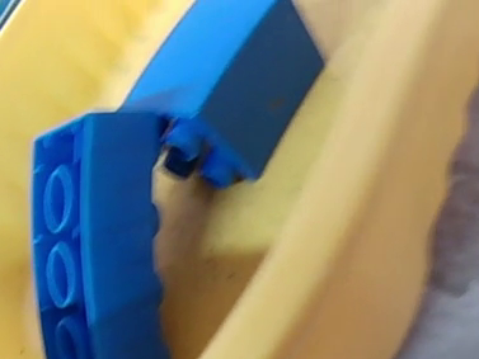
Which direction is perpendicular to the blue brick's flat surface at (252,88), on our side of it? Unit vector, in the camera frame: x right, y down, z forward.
x=0.76, y=0.18, z=-0.63

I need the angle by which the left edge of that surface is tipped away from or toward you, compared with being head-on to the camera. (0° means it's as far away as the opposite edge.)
50 deg toward.

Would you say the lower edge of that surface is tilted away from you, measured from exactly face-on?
Yes.

